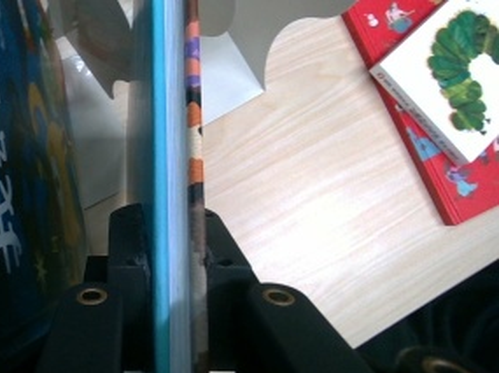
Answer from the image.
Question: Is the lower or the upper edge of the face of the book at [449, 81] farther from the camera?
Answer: upper

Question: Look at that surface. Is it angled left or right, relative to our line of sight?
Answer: right

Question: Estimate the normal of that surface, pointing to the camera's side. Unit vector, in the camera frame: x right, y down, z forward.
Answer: [0.38, -0.19, -0.90]

